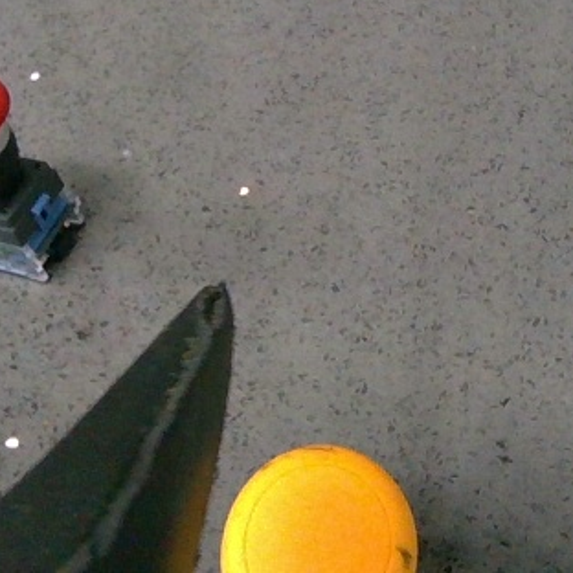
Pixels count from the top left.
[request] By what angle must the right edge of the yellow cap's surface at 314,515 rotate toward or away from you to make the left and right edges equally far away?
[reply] turn it away from me by 4 degrees
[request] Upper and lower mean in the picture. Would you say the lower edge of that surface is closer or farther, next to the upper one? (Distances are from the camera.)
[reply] closer
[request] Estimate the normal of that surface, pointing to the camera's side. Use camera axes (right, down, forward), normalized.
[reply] (-0.09, -0.52, -0.85)
